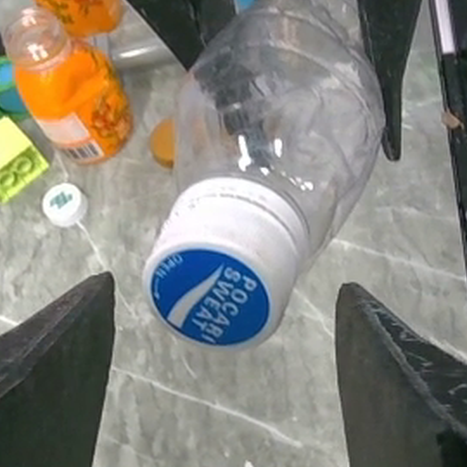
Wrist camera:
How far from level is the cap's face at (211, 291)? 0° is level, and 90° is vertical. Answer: 55°.
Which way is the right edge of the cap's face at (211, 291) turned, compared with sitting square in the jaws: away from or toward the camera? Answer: Toward the camera.
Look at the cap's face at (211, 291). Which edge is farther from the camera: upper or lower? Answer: The lower edge.
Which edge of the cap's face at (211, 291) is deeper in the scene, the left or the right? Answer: The left edge.
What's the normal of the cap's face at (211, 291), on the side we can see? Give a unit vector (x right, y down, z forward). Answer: [-0.21, 0.48, -0.85]
